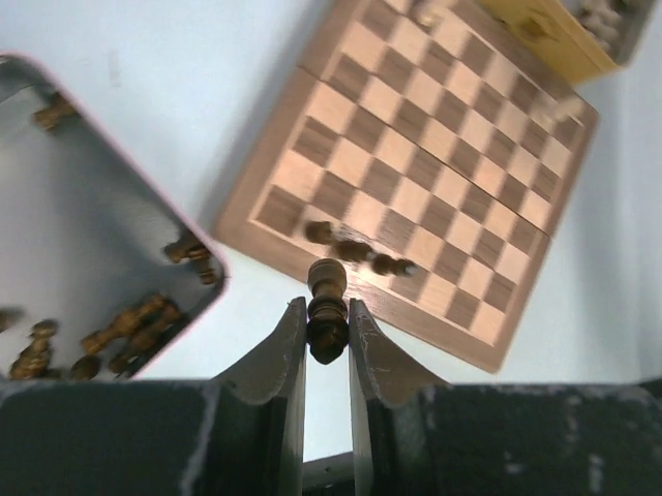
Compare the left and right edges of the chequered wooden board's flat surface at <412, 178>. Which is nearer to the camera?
left
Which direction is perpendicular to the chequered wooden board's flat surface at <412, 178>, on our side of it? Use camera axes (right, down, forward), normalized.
(0.34, 0.03, -0.94)
